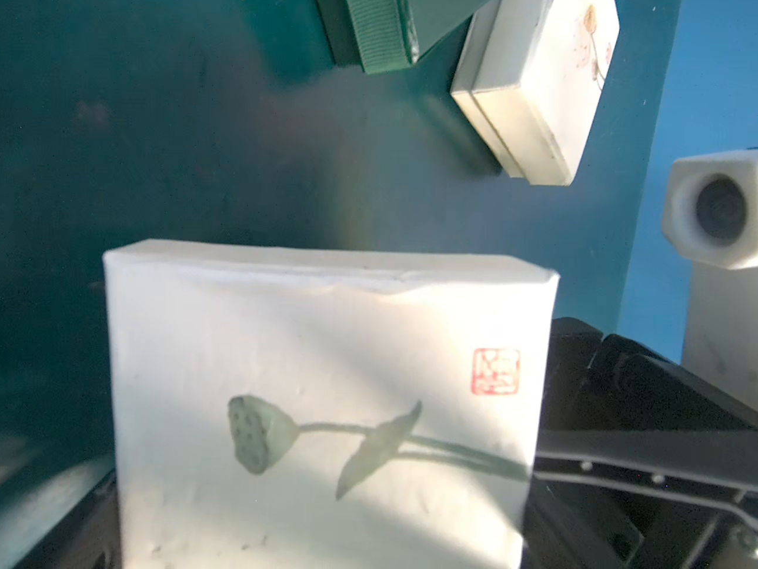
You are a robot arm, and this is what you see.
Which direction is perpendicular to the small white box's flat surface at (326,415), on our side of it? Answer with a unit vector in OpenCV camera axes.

x=0.14, y=0.30, z=-0.94

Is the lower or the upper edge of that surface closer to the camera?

Upper.

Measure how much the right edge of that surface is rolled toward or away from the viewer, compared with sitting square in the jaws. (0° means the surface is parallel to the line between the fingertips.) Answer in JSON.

{"direction": "toward", "degrees": 1}

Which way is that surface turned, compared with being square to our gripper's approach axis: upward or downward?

Up.

